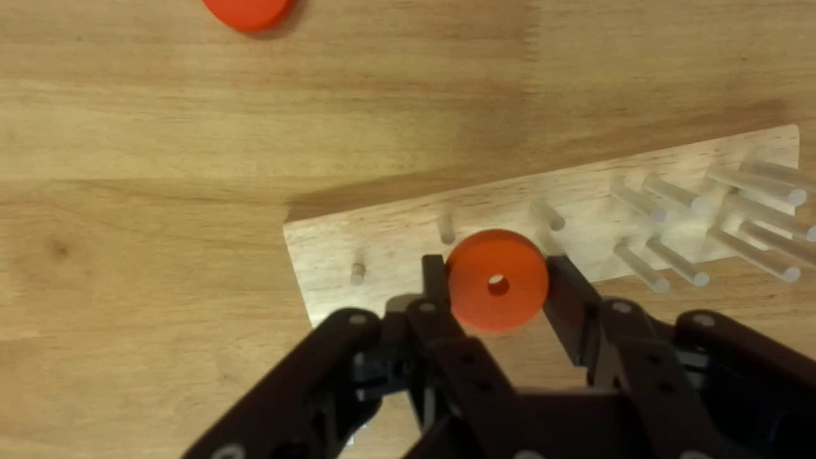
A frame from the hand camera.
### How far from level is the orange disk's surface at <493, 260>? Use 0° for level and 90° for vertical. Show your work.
Normal (right, down, forward): (-0.03, 0.14, -0.99)
Up: (0.02, 0.32, -0.95)
Result: 11°.

